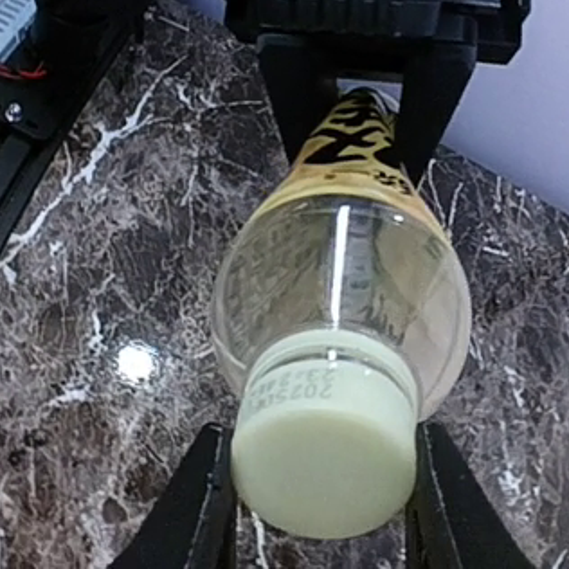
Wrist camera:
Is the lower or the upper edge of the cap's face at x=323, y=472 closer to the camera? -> Upper
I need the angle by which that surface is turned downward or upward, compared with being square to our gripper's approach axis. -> 19° up
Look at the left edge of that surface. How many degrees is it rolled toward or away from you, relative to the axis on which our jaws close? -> 4° away
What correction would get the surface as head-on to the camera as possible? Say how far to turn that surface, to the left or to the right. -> Turn it 5° right
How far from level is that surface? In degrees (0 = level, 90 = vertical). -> 59°
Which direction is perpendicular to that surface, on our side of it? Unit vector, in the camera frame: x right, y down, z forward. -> (-0.13, 0.35, -0.93)
